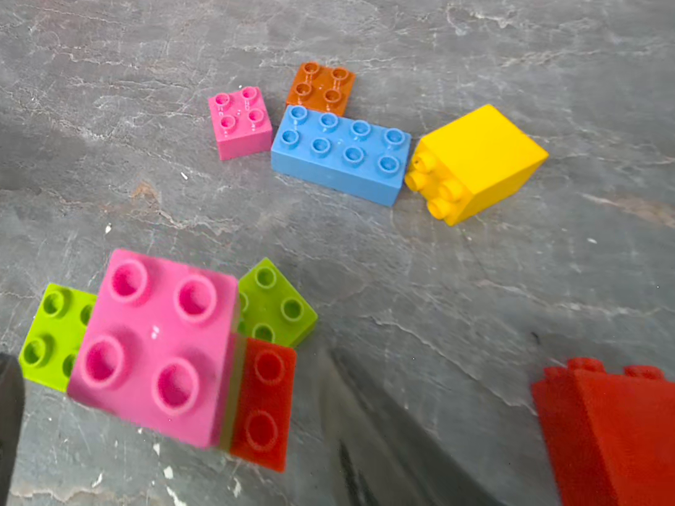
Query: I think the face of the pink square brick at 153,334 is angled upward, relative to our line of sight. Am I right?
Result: yes
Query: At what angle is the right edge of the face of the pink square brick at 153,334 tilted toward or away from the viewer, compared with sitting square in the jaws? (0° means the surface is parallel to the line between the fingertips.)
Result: 10 degrees toward the viewer
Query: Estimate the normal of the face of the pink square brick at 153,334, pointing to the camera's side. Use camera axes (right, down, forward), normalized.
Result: x=0.17, y=-0.33, z=-0.93
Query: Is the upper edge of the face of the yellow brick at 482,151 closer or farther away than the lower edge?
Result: farther away
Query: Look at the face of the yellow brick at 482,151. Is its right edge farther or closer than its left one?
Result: farther
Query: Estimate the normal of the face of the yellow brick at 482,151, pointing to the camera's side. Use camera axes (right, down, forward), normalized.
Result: x=0.12, y=-0.38, z=-0.92
